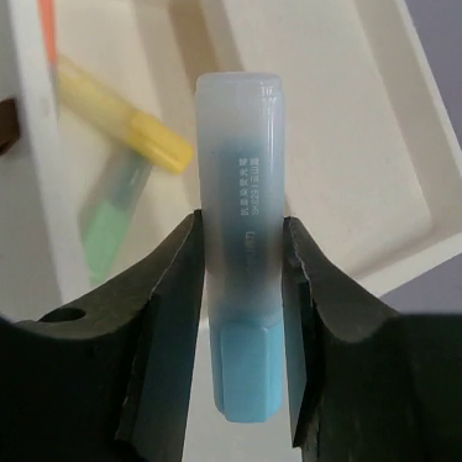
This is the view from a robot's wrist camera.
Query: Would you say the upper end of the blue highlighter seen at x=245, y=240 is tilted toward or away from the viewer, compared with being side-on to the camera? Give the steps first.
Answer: Ends: upper x=241, y=72; lower x=249, y=422
Axis, lower to upper (right, down, forward): [-0.03, -0.91, -0.41]
Result: toward the viewer
